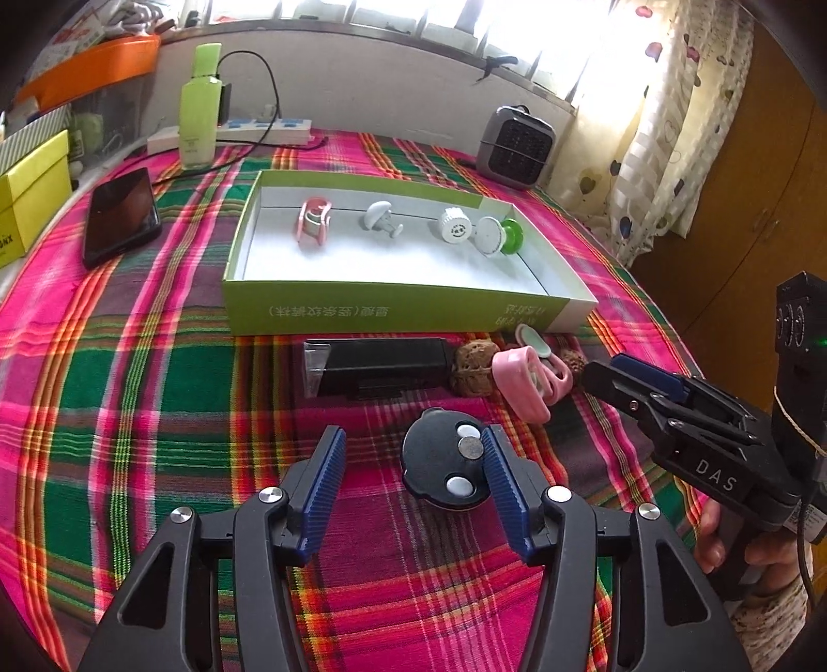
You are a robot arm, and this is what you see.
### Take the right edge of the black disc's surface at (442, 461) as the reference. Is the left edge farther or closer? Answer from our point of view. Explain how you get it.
Normal (right, down, forward): (0.14, -0.72, -0.68)
Result: Closer

